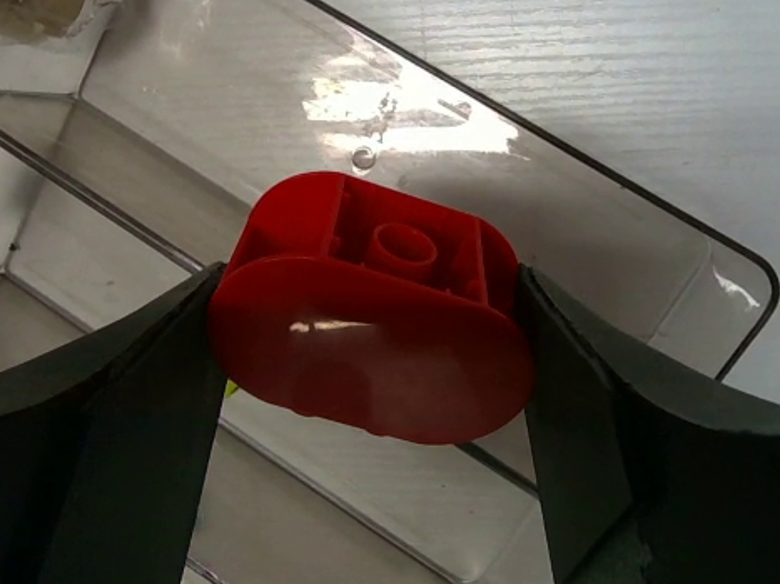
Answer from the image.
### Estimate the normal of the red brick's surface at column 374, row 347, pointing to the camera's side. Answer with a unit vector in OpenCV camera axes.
x=-0.08, y=0.61, z=-0.79

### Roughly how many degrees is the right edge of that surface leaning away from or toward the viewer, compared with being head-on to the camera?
7° toward

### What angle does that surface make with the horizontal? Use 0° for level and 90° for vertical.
25°

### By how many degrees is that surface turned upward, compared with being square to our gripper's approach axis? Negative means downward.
21

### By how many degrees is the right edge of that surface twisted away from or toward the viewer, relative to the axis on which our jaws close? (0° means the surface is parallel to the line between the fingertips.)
3° toward

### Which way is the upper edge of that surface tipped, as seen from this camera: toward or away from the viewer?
Toward

